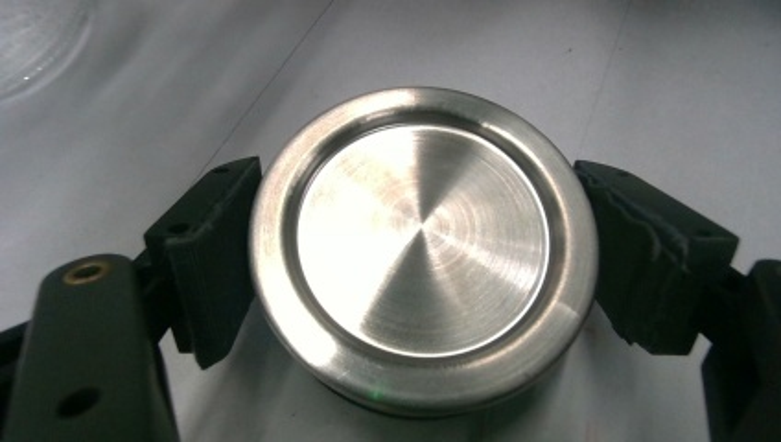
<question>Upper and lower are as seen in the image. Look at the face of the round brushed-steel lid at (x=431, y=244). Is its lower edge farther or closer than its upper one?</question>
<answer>Closer</answer>
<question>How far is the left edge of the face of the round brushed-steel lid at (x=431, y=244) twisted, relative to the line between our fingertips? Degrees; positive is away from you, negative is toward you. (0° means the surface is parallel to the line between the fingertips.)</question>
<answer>0</answer>
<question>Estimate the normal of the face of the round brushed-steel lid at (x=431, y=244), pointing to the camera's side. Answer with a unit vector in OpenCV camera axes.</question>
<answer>(0.00, -0.37, -0.93)</answer>
